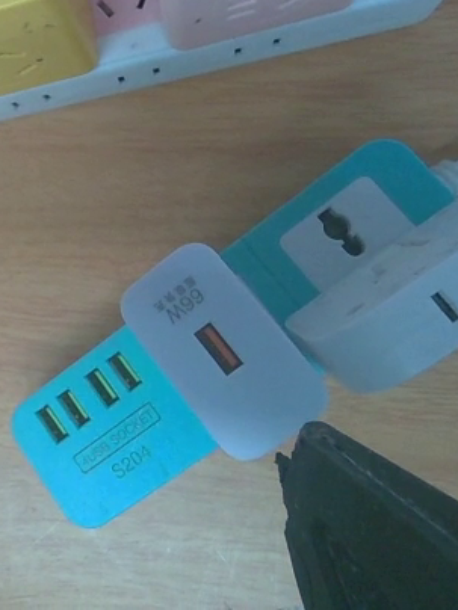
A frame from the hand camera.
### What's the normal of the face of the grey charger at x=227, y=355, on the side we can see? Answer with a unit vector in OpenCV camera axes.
x=0.01, y=0.00, z=-1.00

